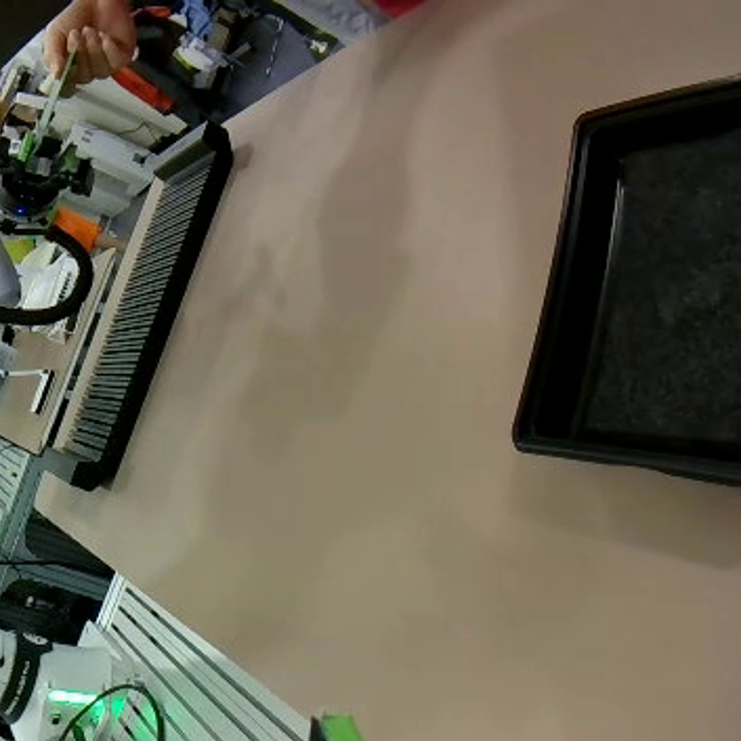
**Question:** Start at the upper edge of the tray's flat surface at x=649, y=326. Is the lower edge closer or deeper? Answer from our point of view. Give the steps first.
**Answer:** Normal (right, down, forward): (-0.75, -0.40, -0.52)
Result: Closer.

